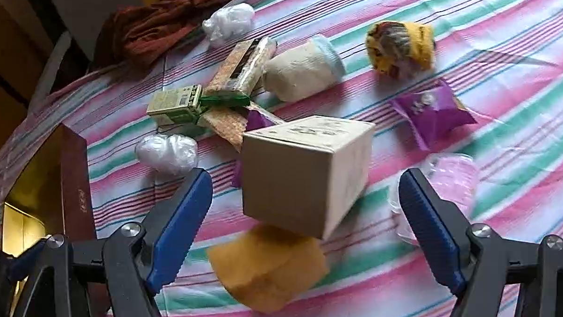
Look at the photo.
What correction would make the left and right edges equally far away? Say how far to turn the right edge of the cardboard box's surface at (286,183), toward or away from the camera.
Turn it away from the camera by 29 degrees
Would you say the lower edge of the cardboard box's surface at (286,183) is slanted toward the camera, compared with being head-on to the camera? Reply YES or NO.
NO
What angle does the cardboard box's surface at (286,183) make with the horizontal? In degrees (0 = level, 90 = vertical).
41 degrees
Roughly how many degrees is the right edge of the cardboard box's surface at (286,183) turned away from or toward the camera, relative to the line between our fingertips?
Toward the camera by 24 degrees
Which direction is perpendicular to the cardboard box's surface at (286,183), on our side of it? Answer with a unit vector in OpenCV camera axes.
x=-0.47, y=0.29, z=-0.83
